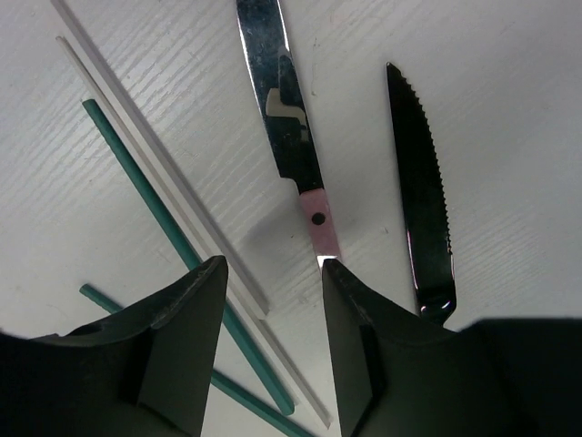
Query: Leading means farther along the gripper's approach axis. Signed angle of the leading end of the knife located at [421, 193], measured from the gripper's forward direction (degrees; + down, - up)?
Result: -61
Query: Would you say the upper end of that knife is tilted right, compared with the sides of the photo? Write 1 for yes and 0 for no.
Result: 0
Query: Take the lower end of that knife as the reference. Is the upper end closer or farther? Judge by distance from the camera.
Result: Closer.
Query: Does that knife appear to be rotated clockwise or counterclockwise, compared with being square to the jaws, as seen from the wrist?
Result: Counterclockwise.
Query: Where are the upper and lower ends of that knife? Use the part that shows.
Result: [399, 60] and [440, 324]
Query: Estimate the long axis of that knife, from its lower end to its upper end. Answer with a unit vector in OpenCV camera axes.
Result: x=-0.27, y=-0.90, z=-0.35
